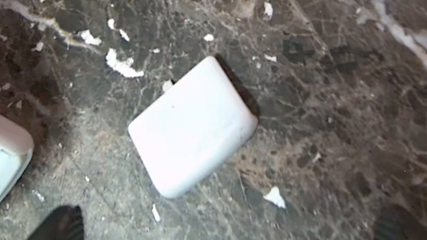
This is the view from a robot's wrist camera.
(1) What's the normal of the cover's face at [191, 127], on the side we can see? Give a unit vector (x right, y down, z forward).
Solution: x=-0.34, y=-0.06, z=-0.94
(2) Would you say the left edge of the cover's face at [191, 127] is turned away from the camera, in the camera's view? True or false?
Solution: True
